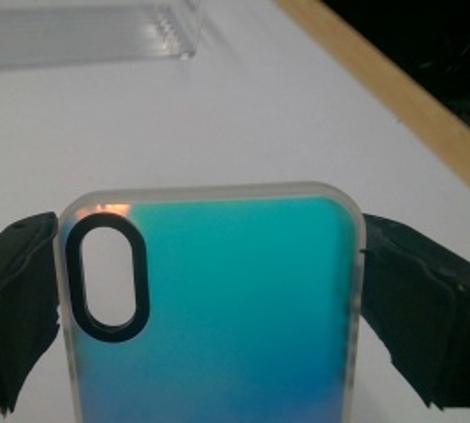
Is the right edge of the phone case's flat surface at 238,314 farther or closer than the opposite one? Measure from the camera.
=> Farther.
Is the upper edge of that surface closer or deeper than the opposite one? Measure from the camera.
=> Closer.
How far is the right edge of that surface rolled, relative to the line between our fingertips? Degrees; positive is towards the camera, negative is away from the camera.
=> -2
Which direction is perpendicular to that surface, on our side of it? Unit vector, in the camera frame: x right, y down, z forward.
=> (0.20, 0.17, -0.96)
